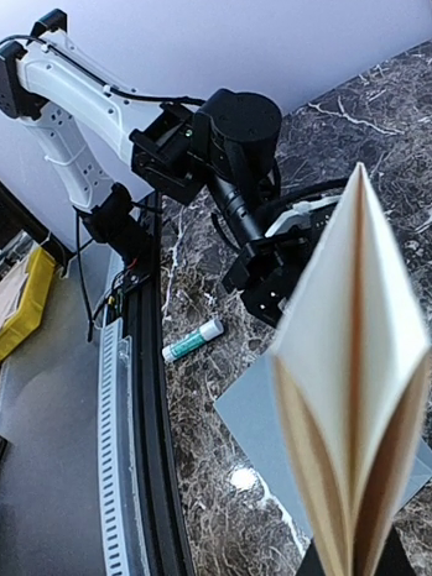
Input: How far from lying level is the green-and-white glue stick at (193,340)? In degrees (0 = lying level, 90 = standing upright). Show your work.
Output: Ends: right (221,324); left (164,357)
Axis, left to right (right, down, forward): [0.82, -0.49, -0.30]
Up: [-0.58, -0.58, -0.57]
Result: 1 degree
